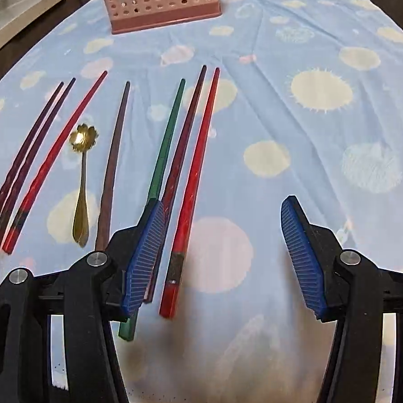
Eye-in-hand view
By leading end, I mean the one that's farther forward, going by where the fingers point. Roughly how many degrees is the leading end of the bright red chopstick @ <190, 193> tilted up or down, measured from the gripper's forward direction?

Up by 30 degrees

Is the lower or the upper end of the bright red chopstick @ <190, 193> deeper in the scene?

The upper end

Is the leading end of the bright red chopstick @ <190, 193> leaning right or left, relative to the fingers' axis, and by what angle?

Right by 7 degrees

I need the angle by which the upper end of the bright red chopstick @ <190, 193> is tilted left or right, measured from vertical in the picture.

Right by 12 degrees

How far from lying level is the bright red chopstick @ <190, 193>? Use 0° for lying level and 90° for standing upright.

1 degree

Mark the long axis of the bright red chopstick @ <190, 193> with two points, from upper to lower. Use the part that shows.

<218, 67> and <166, 318>

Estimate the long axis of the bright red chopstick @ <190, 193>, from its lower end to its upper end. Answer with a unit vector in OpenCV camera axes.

[0.15, -0.85, 0.51]

